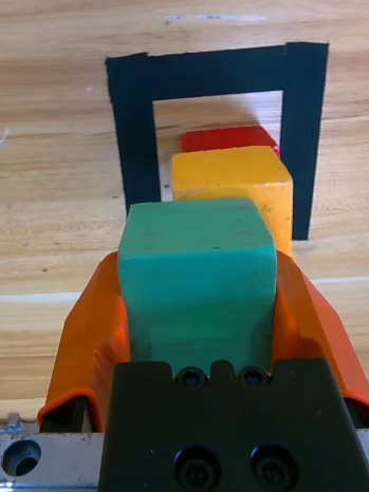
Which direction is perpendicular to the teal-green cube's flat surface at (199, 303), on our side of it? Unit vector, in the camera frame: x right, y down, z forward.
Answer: x=0.01, y=0.41, z=-0.91
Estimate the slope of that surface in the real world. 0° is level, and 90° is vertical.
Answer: 5°
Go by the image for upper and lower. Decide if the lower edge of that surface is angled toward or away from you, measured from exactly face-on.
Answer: away from me
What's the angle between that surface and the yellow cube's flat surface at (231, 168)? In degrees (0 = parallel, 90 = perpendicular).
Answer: 82°
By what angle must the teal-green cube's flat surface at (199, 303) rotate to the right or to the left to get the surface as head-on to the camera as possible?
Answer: turn it to the left by 3°
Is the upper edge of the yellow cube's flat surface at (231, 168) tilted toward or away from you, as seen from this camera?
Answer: away from me
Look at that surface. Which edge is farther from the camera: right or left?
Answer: the left edge
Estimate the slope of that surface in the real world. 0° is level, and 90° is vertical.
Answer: 87°
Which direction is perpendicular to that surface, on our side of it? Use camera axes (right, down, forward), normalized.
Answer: x=-0.13, y=-0.84, z=-0.53
